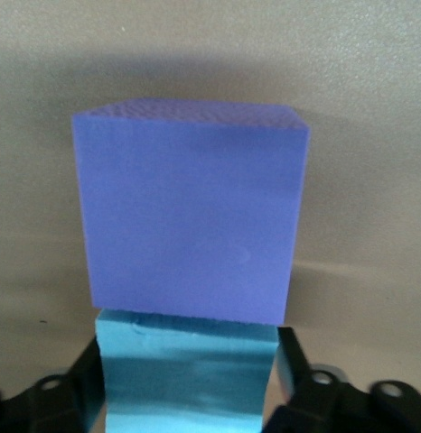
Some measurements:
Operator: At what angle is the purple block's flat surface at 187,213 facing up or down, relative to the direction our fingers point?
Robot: down by 20°
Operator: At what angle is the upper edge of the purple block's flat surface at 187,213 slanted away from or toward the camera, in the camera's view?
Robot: toward by 26°
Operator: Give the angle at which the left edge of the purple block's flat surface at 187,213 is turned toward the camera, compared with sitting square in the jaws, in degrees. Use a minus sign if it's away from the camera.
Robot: -5
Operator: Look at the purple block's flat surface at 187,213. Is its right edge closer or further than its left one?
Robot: closer
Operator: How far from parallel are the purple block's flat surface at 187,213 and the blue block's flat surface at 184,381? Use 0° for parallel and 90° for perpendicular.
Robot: 5°
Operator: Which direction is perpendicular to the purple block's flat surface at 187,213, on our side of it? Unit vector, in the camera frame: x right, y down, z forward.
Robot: (-0.11, 0.44, -0.89)
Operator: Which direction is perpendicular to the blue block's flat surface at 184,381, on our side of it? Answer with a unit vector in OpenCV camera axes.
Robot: (-0.07, 0.37, -0.93)
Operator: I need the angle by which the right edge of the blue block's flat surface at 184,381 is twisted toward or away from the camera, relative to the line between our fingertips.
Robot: toward by 3°
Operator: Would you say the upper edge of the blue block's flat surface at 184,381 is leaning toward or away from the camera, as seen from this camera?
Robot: toward
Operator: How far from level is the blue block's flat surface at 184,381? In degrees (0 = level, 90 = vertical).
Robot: 3°
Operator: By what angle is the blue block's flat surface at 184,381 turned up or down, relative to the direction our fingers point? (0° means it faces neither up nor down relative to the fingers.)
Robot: down by 15°
